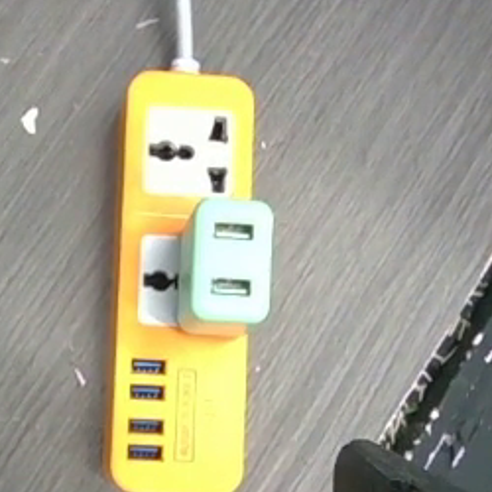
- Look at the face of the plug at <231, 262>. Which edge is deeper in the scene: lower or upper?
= The upper edge.
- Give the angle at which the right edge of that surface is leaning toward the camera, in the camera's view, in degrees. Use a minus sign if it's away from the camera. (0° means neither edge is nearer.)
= -11
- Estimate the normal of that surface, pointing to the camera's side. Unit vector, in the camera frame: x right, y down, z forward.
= x=0.20, y=-0.20, z=-0.96
